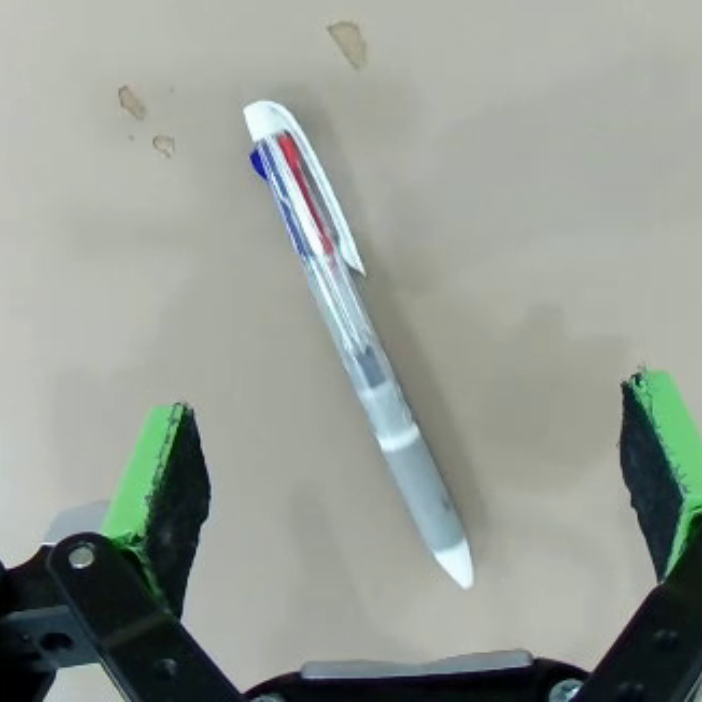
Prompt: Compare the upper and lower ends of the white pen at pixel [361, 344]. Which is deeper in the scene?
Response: Lower

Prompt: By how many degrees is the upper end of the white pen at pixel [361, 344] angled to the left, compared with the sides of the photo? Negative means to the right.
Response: 22

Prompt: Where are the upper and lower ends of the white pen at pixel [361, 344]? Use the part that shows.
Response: [263, 98] and [464, 589]

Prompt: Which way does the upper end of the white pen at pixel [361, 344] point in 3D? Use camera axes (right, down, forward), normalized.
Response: x=-0.37, y=-0.90, z=-0.24

